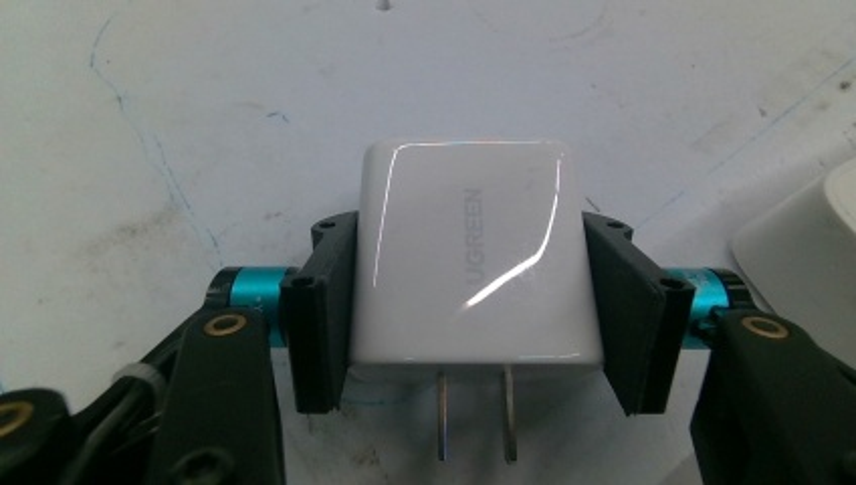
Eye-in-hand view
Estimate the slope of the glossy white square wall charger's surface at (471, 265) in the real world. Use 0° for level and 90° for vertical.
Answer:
3°.
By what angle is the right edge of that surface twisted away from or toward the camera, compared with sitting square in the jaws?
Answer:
Toward by 1°.
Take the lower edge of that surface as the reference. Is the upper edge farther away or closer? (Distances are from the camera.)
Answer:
Farther away.
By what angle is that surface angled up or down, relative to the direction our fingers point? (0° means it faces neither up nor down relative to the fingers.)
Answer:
Up by 39°.
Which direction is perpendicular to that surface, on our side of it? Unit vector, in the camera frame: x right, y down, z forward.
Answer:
[-0.02, -0.36, -0.93]
